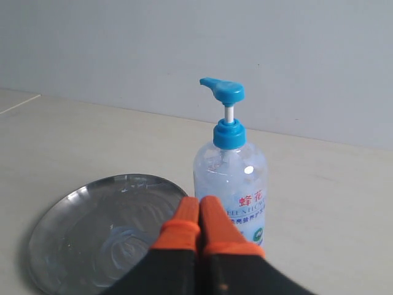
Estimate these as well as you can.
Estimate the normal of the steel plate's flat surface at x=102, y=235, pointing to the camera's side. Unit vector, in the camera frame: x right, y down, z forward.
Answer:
[-0.06, -0.82, -0.57]
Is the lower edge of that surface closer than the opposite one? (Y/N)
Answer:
Y
